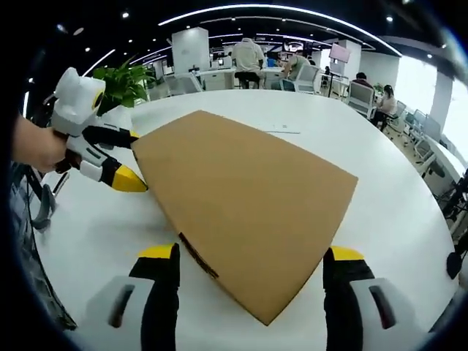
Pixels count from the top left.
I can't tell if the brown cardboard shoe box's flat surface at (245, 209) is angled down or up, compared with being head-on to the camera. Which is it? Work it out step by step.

Normal (right, down, forward): [-0.08, -0.74, -0.67]
Result: Up.

